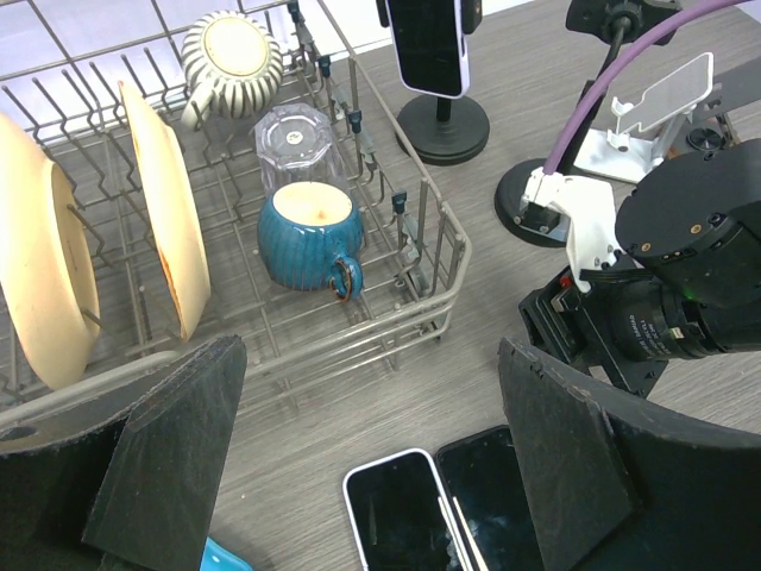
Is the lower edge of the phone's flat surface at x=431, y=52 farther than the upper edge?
yes
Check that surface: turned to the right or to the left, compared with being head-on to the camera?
left
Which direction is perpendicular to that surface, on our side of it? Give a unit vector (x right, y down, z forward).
[-0.55, 0.75, -0.37]
